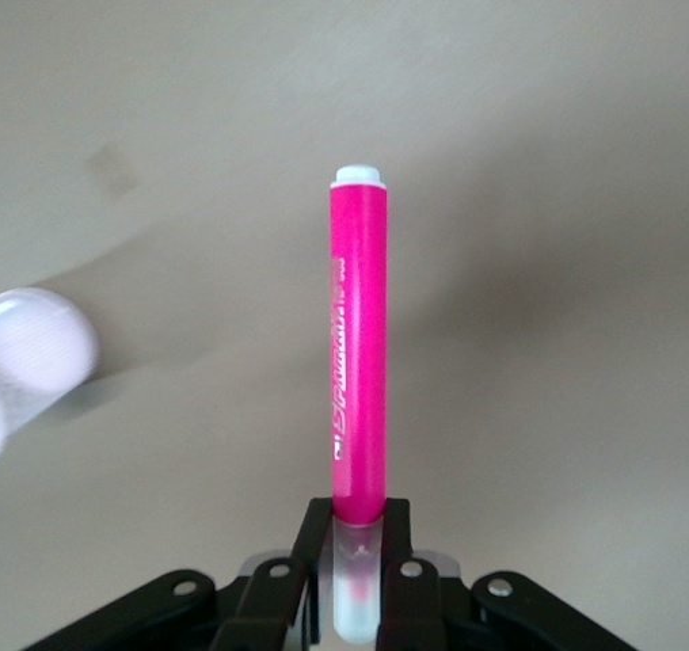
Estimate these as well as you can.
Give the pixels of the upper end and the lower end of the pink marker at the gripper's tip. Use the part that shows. (357, 165) and (361, 524)
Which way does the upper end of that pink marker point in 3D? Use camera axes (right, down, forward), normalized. [-0.02, -0.98, -0.19]
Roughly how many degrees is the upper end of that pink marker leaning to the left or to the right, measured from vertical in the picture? 1 degree to the left
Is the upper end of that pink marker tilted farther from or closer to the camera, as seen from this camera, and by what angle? 15 degrees closer to the camera
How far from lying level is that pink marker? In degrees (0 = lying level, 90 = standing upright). 12 degrees
